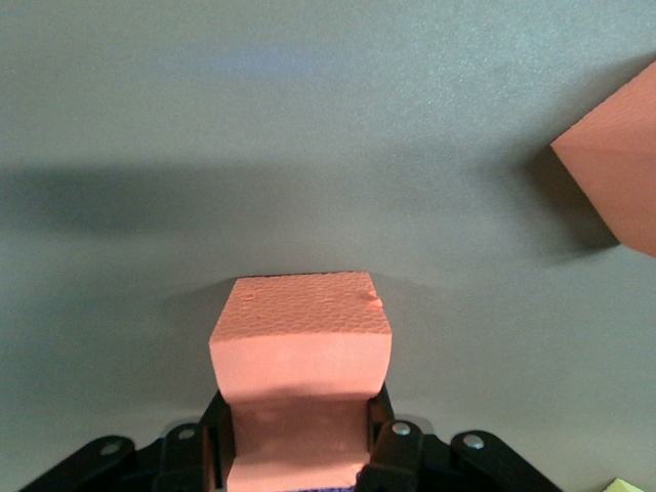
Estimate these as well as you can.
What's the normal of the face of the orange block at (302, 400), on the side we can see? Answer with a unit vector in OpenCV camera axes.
x=0.08, y=0.31, z=-0.95

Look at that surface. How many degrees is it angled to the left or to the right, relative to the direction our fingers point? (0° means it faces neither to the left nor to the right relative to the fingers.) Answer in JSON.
{"direction": "right", "degrees": 4}

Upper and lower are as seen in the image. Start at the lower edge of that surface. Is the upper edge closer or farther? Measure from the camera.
Closer

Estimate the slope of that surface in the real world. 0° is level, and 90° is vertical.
5°

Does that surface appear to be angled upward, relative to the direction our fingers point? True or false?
False

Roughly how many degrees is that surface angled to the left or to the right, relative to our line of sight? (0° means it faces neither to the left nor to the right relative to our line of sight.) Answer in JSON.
{"direction": "right", "degrees": 2}

